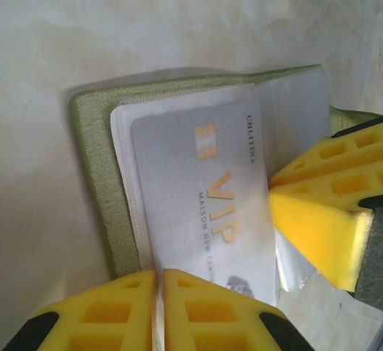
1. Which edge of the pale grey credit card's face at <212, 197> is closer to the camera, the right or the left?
Left.
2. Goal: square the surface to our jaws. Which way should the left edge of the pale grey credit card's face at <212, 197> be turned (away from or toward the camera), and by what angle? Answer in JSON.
{"turn": "away", "degrees": 31}
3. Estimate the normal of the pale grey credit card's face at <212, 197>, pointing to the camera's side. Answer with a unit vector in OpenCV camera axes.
x=0.61, y=0.05, z=-0.79
